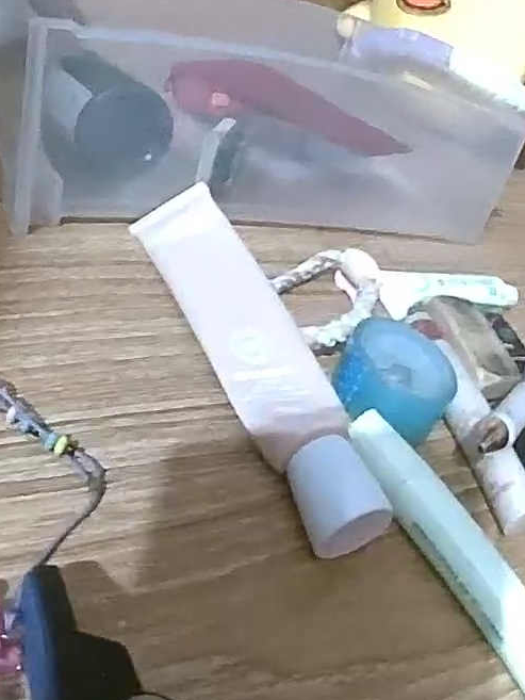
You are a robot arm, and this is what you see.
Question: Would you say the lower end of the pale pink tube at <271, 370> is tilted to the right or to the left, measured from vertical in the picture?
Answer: right

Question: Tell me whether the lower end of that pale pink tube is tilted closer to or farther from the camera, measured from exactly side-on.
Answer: closer

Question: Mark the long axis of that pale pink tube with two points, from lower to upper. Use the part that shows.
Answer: <359, 547> and <165, 202>

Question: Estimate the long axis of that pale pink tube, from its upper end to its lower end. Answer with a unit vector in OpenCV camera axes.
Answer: [0.39, 0.65, -0.66]

